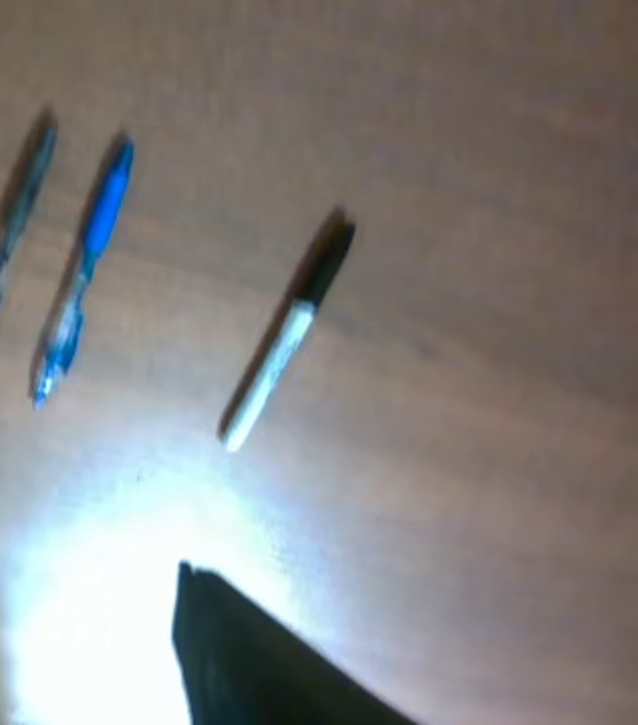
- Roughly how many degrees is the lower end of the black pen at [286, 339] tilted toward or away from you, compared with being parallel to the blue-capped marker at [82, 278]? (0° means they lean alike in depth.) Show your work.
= Ends: lower [226, 448]; upper [352, 221]
Axis, upper to lower (right, down, forward): x=-0.46, y=0.89, z=0.01
Other ends: lower [37, 408]; upper [130, 139]
Other axis, upper to lower: x=-0.39, y=0.91, z=0.13
Result: 7° toward me
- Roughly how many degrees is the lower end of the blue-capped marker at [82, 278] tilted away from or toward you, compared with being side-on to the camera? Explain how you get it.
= Ends: lower [37, 408]; upper [130, 139]
Axis, upper to lower (right, down, forward): x=-0.39, y=0.91, z=0.13
Result: 8° away from me
